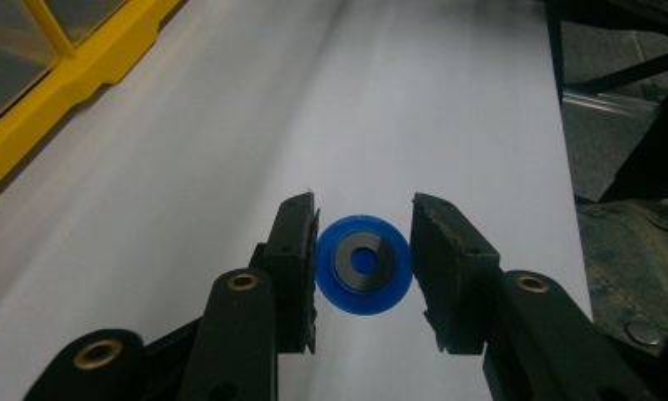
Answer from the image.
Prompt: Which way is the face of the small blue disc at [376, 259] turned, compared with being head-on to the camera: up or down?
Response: up

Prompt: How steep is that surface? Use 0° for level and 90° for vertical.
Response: 14°

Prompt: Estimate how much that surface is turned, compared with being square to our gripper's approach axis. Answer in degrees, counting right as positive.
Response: 3

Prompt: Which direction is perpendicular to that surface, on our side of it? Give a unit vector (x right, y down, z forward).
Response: [0.05, -0.31, -0.95]

